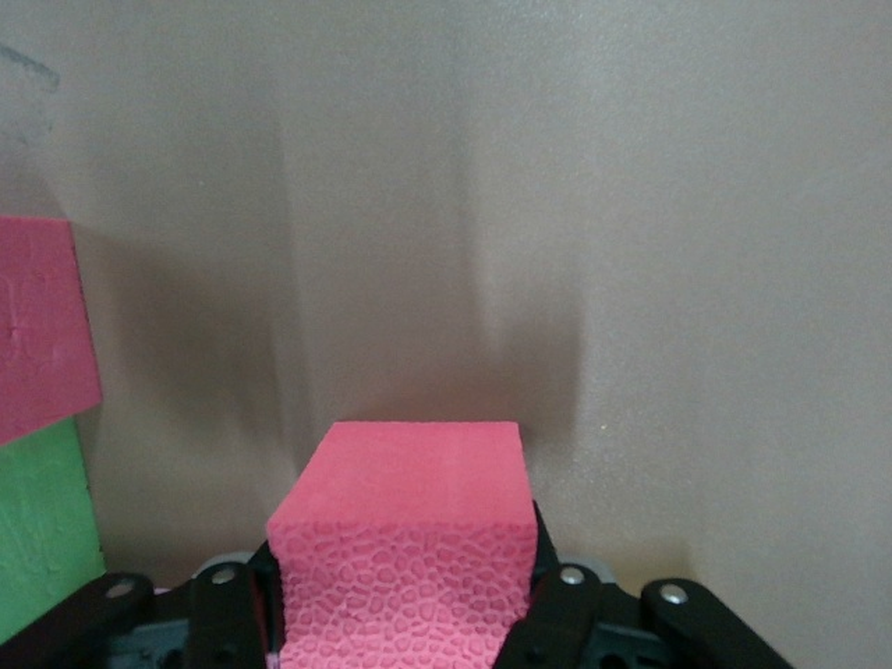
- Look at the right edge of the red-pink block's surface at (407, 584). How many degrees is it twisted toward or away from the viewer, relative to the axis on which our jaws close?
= Toward the viewer by 3°
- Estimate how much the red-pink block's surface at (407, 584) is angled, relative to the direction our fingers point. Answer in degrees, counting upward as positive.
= -5
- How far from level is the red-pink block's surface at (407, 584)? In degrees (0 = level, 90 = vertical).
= 2°
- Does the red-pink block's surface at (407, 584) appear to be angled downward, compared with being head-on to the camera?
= Yep
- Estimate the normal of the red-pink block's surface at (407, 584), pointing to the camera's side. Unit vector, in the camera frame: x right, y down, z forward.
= (-0.07, 0.16, -0.98)
